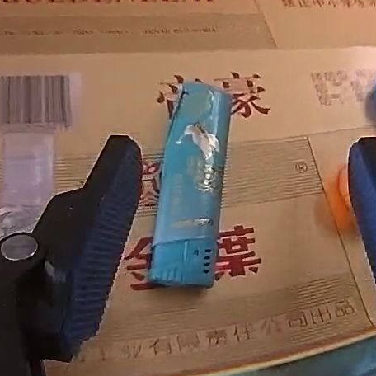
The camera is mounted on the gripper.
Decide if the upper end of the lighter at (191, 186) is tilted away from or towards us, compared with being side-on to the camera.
Away.
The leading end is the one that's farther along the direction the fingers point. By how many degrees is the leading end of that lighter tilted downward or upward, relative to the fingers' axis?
31 degrees up.
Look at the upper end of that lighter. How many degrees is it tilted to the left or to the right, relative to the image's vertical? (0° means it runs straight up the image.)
6 degrees right.
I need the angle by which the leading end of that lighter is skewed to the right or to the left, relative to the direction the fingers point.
3 degrees right.
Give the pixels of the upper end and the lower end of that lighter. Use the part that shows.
(204, 81) and (180, 290)
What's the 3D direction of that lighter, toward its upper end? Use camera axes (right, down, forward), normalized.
x=0.11, y=-0.91, z=0.40
